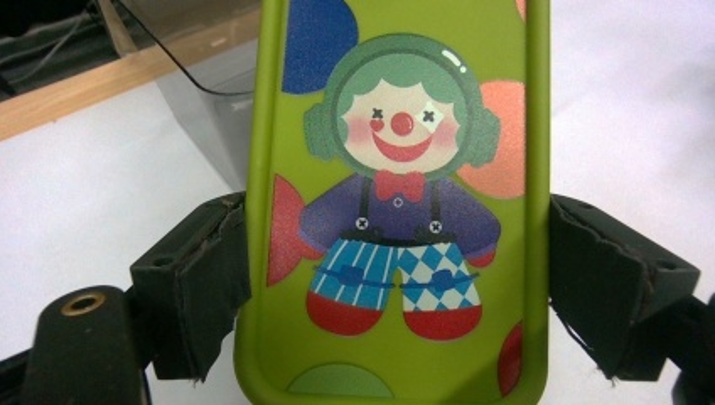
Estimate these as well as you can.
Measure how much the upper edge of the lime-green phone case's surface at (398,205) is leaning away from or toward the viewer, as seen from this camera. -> away by 3°
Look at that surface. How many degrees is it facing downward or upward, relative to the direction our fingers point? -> up by 21°
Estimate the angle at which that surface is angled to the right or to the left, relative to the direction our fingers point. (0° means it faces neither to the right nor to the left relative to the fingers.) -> left by 4°
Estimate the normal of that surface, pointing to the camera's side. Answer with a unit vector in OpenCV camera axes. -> x=-0.06, y=-0.06, z=-1.00
